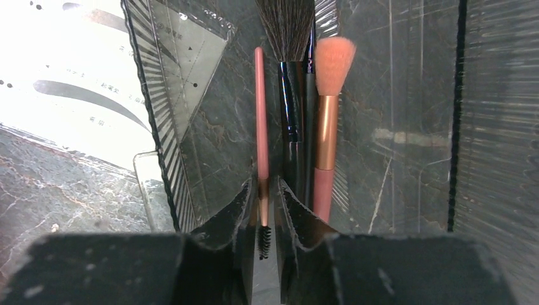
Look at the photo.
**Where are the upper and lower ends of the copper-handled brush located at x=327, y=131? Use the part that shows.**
x=333, y=37 and x=321, y=221

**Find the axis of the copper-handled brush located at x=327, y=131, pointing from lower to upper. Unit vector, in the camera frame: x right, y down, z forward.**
x=0.00, y=-0.96, z=-0.28

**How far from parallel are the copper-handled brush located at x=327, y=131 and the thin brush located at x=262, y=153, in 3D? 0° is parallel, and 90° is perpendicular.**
4 degrees

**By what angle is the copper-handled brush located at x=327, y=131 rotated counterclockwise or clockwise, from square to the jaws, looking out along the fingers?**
0 degrees

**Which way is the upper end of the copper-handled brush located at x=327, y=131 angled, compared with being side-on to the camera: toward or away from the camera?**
Toward

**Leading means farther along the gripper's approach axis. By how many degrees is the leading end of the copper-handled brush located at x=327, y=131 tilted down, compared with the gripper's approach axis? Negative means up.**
-56

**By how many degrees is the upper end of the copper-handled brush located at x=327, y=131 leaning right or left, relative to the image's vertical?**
4 degrees right

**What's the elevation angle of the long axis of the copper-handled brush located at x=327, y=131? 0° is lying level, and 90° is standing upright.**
2 degrees

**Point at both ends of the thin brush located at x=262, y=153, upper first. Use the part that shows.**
x=258, y=47 and x=266, y=259

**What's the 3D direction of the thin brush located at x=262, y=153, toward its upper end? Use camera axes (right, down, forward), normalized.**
x=-0.03, y=-0.98, z=-0.22

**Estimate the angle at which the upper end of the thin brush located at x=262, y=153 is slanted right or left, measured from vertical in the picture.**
2 degrees left

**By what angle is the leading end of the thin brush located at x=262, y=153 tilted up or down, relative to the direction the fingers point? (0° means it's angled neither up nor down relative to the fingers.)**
52 degrees up

